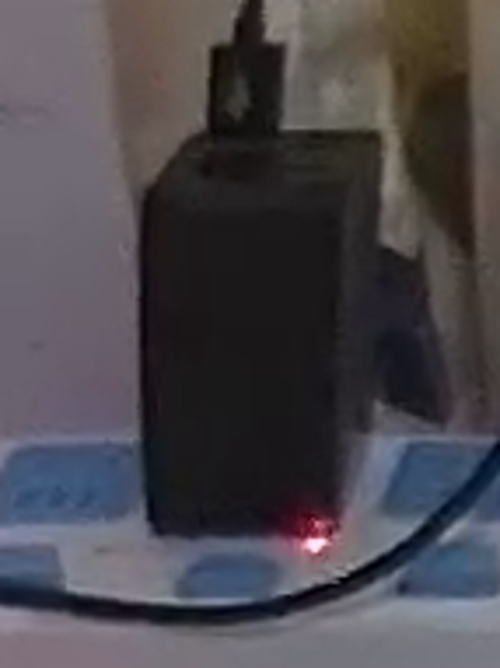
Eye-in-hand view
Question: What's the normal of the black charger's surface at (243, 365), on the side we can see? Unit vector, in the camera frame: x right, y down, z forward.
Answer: [-0.12, 0.36, -0.92]

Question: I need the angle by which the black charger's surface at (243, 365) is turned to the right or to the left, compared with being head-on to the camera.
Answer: 7° left

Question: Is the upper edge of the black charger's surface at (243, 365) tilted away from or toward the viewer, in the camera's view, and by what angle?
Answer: 22° toward

